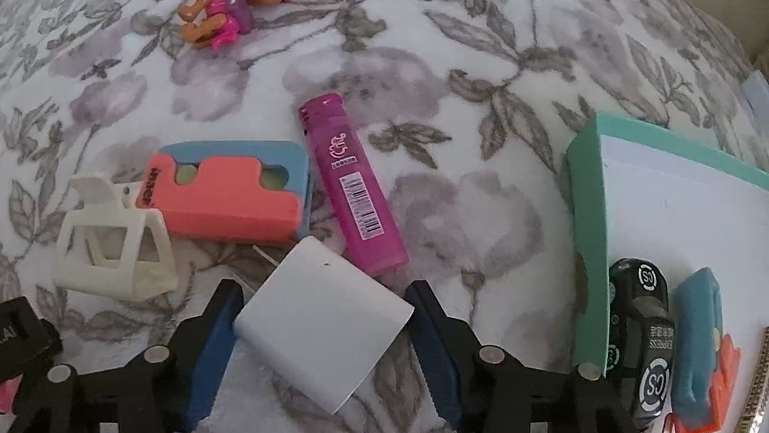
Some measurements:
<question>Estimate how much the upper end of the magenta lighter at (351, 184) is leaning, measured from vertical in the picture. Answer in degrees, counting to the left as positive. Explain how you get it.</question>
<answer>Ends: upper (315, 97); lower (386, 272)
Result: 22</answer>
